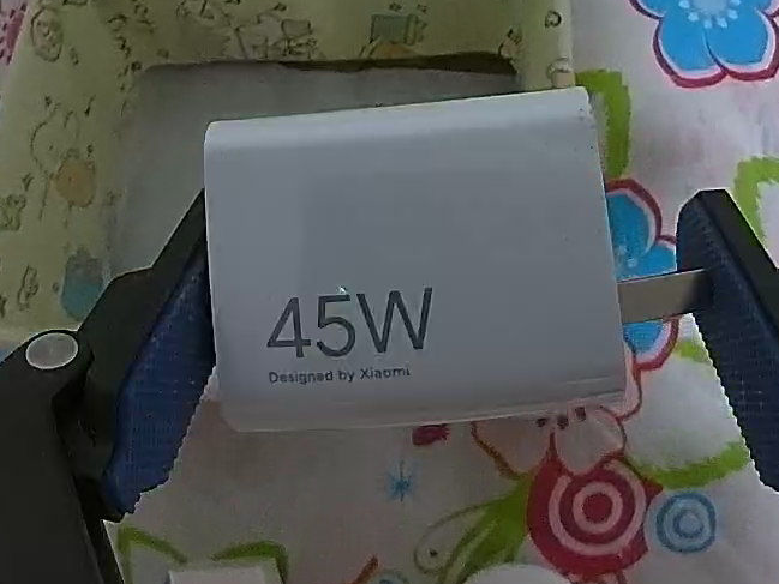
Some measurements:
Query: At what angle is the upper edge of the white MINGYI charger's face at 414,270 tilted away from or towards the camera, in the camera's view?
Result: towards by 1°
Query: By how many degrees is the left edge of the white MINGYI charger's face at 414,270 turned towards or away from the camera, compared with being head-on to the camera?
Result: away by 3°
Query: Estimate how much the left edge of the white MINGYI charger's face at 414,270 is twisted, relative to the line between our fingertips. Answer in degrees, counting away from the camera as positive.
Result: 0
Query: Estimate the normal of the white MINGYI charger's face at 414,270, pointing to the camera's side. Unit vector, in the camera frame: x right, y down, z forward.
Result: x=-0.09, y=0.05, z=-0.99
